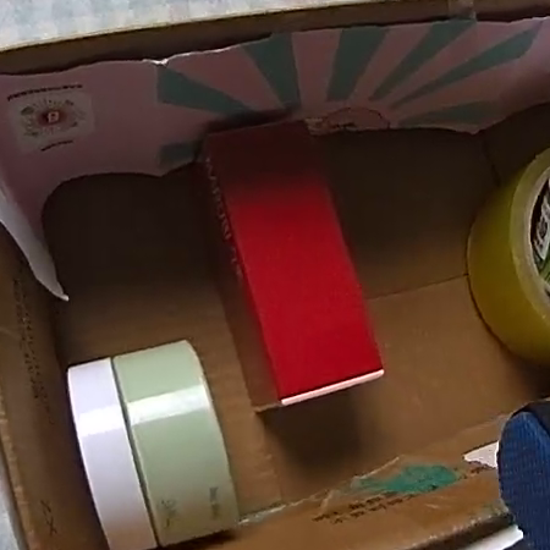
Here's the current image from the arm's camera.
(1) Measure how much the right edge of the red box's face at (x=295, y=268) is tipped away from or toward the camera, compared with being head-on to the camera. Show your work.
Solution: Normal (right, down, forward): [0.23, -0.23, -0.95]
Result: away from the camera by 15°
